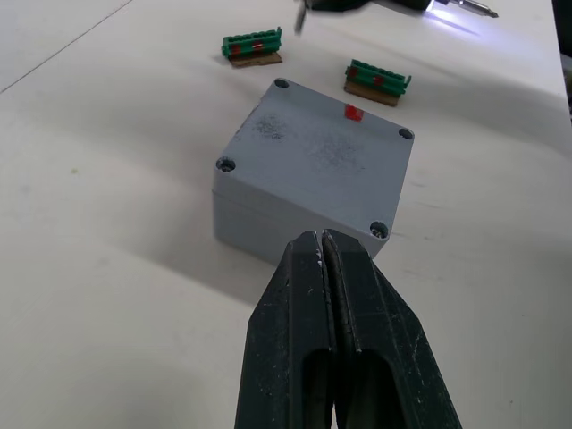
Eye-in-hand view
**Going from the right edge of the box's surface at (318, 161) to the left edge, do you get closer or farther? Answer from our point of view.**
Closer

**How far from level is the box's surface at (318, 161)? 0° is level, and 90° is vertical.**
1°

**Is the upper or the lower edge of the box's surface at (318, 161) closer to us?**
Lower

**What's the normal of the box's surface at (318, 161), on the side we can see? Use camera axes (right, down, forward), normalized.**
x=0.20, y=-0.54, z=-0.82

